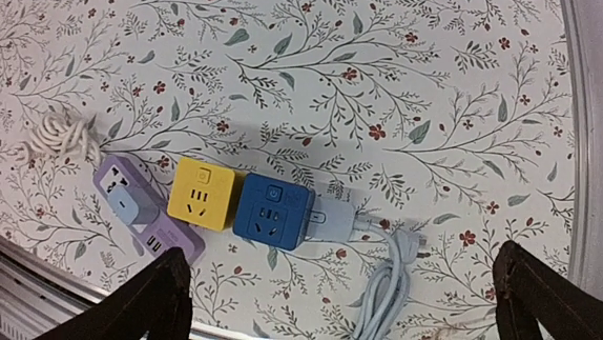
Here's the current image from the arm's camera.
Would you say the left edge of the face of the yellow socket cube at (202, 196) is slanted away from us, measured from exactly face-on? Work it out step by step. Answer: Normal (right, down, forward): x=-0.12, y=-0.08, z=-0.99
Result: Yep.
